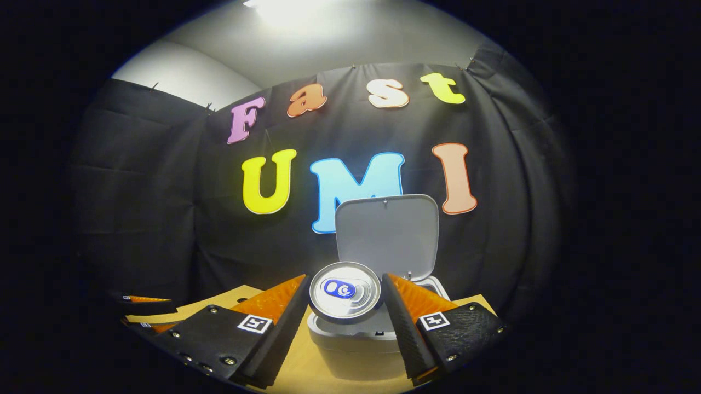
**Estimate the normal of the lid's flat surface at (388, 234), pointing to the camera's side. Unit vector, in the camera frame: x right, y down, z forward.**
[-0.15, 0.07, -0.99]

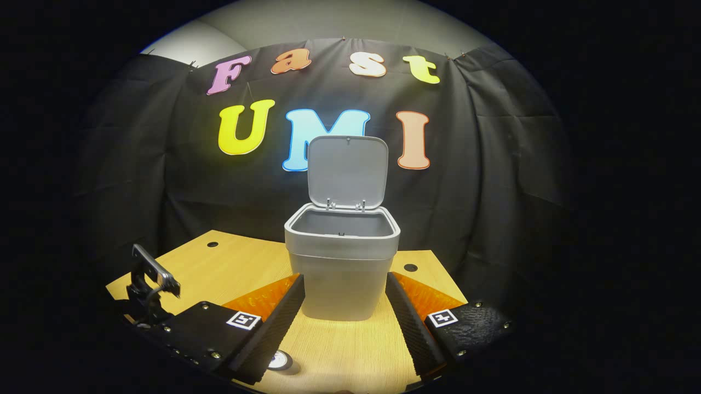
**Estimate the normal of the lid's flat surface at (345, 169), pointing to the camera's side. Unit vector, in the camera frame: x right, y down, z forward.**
[0.02, 0.33, -0.94]

